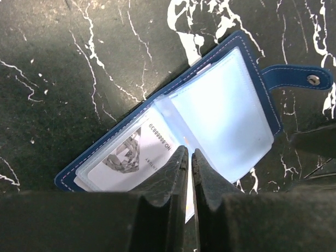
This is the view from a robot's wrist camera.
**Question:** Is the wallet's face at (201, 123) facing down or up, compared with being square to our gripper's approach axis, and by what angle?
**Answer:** 32° up

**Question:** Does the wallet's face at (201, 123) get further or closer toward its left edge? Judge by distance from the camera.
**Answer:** closer

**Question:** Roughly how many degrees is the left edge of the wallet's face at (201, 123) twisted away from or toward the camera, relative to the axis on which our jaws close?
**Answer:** 26° toward

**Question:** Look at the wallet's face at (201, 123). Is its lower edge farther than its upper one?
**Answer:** yes

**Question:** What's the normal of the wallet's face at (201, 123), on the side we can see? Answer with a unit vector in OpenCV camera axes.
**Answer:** [0.35, 0.30, -0.89]

